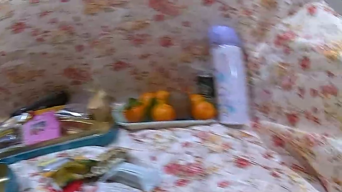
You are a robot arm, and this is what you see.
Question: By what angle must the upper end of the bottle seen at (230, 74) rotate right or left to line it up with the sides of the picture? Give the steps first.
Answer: Ends: upper (222, 25); lower (232, 124)
Result: Turn it right by 6°.

